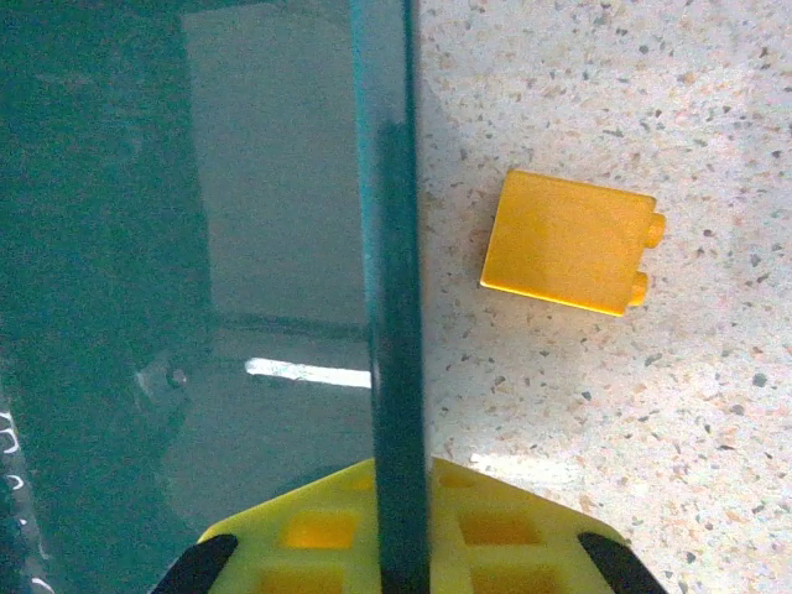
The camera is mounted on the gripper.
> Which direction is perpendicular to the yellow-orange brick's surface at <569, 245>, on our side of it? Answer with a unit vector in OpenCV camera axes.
x=-0.19, y=0.11, z=-0.98
